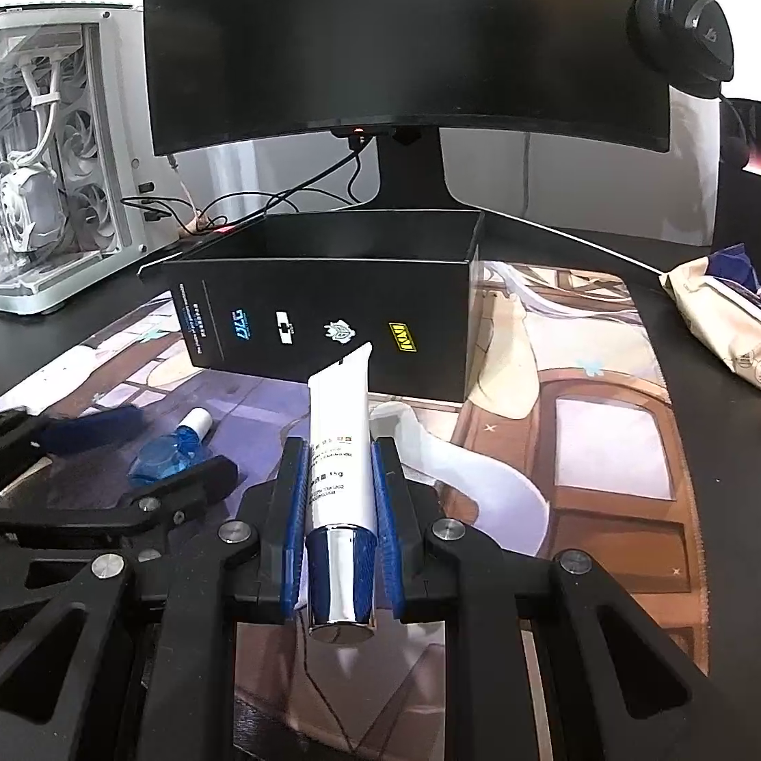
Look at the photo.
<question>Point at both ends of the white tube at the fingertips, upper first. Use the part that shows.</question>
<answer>column 337, row 344 and column 344, row 643</answer>
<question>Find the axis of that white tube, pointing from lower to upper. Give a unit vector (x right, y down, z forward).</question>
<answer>(-0.09, -0.60, 0.80)</answer>
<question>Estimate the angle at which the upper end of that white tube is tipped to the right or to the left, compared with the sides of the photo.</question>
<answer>Left by 1°.</answer>
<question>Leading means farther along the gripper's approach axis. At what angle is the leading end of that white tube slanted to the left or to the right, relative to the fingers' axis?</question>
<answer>Left by 1°.</answer>
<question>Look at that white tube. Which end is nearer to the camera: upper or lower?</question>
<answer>Lower.</answer>
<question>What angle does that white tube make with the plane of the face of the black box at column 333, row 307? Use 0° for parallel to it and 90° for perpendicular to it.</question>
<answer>67°.</answer>
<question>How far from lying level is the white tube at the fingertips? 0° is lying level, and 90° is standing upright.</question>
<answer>3°.</answer>
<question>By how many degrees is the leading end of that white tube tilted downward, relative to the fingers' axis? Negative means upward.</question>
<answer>-17</answer>
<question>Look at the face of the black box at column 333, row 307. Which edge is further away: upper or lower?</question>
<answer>Lower.</answer>
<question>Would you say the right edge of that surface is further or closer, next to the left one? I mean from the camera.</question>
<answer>Closer.</answer>
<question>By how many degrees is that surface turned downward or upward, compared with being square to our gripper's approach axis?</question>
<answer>Down by 16°.</answer>
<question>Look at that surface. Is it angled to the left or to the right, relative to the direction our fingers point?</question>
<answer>Left.</answer>
